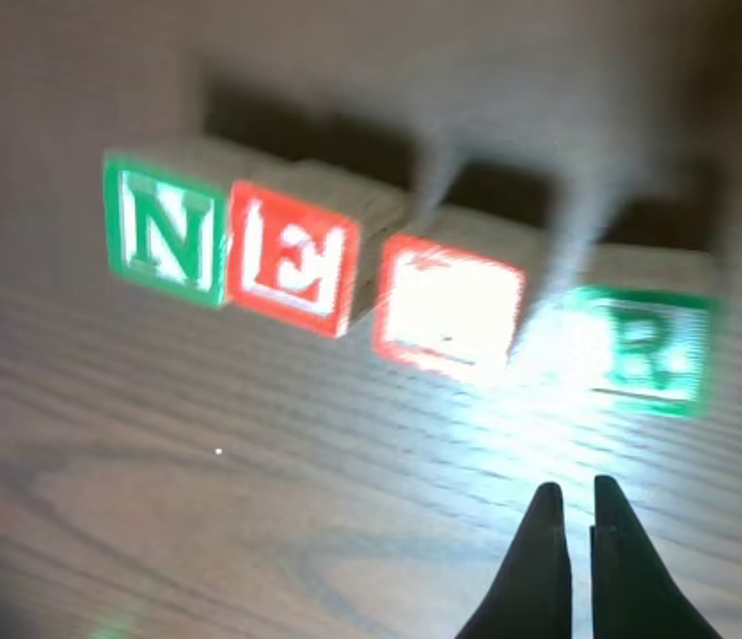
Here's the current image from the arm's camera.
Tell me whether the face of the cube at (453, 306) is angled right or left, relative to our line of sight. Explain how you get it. Normal (right, down, forward): x=-0.42, y=0.36, z=-0.83
Result: Left.
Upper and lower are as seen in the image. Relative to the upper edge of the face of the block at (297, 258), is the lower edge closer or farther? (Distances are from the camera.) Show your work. Normal (right, down, forward): x=-0.42, y=0.37, z=-0.83
Result: Farther.
